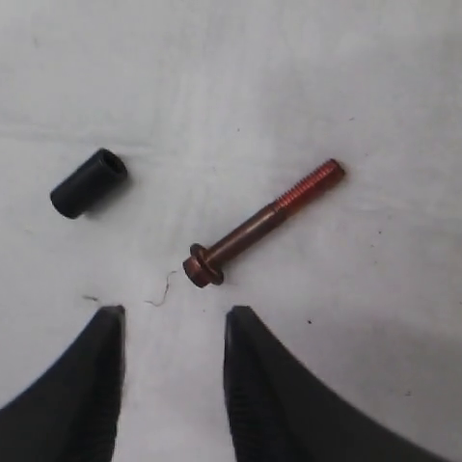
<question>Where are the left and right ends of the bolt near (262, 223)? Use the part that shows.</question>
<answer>(190, 279) and (340, 165)</answer>
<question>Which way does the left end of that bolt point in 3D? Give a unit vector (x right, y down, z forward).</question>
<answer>x=-0.75, y=0.59, z=0.28</answer>
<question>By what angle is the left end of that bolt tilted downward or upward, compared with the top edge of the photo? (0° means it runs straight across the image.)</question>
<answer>37° down</answer>
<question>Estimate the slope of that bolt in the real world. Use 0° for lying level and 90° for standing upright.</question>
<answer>2°</answer>
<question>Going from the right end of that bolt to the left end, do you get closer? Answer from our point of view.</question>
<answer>No</answer>
